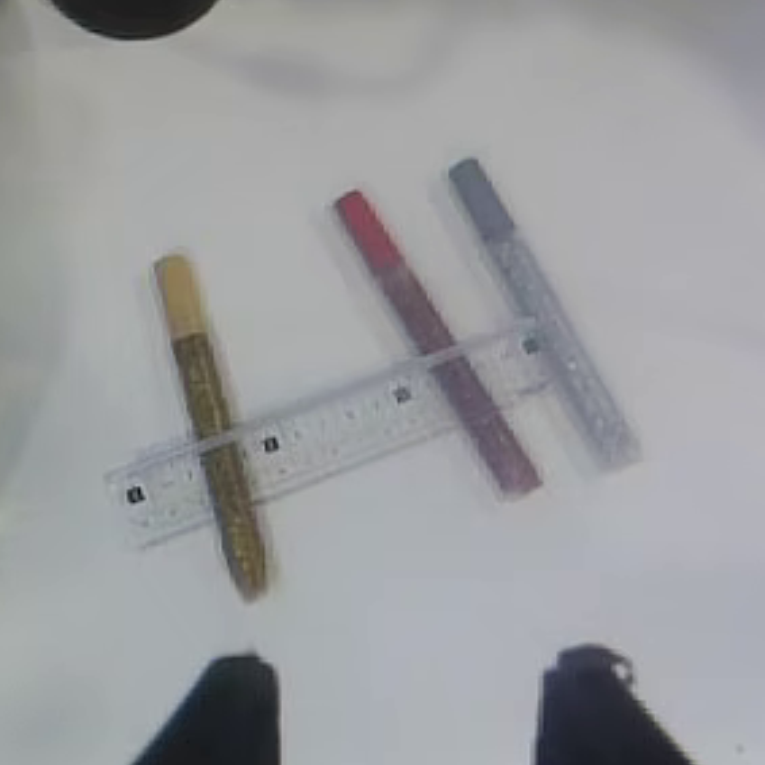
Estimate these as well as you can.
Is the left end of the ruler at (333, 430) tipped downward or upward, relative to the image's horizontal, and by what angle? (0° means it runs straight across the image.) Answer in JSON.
{"direction": "down", "degrees": 21}
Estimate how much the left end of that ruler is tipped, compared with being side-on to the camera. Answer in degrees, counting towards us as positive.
4
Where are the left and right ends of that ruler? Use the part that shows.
(117, 512) and (546, 349)
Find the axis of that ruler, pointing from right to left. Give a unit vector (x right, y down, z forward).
[-0.93, 0.35, -0.11]
